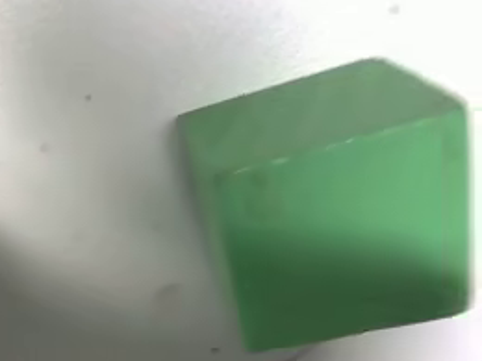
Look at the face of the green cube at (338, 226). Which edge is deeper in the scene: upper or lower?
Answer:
Lower.
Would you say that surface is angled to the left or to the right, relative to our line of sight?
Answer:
Right.
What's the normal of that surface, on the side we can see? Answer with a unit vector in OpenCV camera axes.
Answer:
x=0.19, y=0.33, z=-0.92
